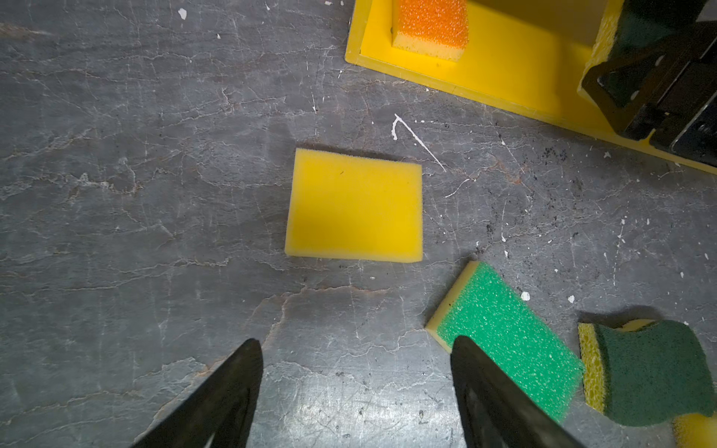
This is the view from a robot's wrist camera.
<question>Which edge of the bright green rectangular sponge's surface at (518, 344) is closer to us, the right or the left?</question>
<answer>the left edge</answer>
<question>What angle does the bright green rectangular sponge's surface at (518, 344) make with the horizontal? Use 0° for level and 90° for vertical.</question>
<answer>0 deg</answer>
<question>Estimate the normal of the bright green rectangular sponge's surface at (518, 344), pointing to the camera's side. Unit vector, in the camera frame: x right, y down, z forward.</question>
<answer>x=0.21, y=-0.17, z=-0.96</answer>
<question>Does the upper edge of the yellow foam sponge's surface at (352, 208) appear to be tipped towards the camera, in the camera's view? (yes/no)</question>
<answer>no</answer>
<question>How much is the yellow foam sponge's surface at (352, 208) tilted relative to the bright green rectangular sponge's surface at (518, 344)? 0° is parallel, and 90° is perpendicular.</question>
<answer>1 deg</answer>
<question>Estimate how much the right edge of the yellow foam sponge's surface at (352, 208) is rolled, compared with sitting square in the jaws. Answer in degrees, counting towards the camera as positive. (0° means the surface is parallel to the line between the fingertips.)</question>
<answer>-12</answer>
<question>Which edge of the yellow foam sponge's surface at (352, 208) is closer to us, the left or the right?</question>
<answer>the left edge</answer>
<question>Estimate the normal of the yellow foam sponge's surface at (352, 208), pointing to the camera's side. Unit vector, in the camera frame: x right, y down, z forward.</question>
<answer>x=0.23, y=-0.17, z=-0.96</answer>
